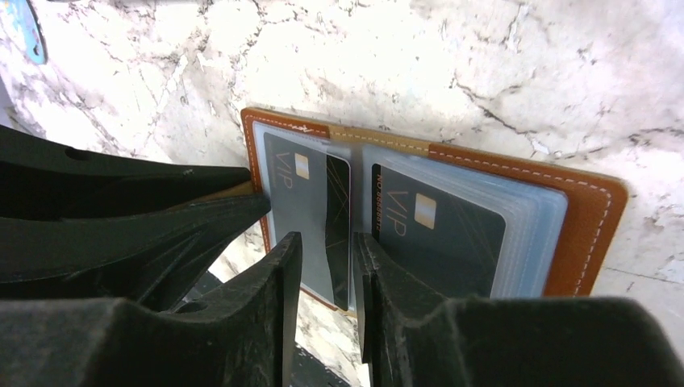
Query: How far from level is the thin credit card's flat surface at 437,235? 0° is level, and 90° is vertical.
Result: 3°
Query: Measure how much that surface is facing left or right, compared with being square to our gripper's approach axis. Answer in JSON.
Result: {"direction": "left", "degrees": 42}
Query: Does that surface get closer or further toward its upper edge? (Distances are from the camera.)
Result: Closer
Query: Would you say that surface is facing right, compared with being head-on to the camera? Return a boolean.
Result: False
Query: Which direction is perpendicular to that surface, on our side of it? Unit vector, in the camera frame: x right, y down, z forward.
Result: (-0.64, 0.34, -0.69)
